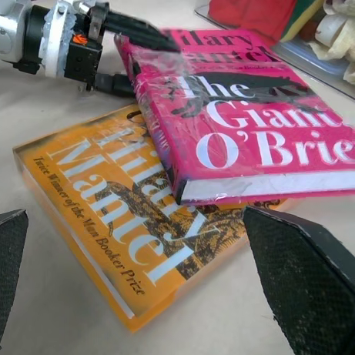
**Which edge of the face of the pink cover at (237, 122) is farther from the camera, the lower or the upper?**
the upper edge

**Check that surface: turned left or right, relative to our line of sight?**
right

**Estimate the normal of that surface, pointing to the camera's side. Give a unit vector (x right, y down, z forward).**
(0.23, -0.65, -0.72)

